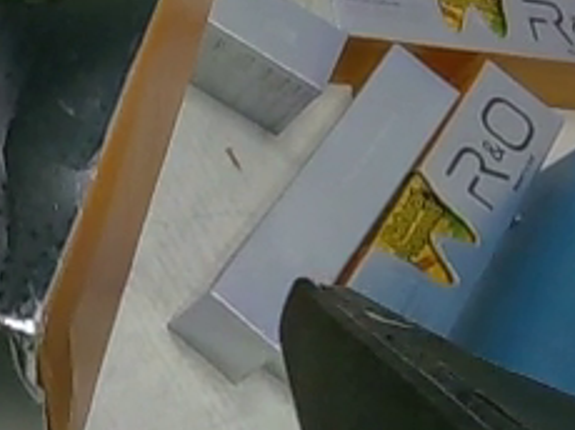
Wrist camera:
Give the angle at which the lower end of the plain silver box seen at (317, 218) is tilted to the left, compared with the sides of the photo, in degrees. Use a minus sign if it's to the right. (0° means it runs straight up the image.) 39
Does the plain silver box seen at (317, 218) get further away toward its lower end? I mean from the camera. Nope.
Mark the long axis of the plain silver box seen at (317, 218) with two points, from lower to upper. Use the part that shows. (203, 357) and (436, 72)
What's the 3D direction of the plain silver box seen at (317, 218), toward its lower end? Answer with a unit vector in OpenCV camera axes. (-0.51, 0.62, -0.59)
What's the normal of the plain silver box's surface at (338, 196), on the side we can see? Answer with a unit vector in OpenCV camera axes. (0.46, -0.40, -0.80)
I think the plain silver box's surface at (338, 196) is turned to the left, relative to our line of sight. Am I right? Nope.
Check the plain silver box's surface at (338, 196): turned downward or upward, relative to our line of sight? Upward.
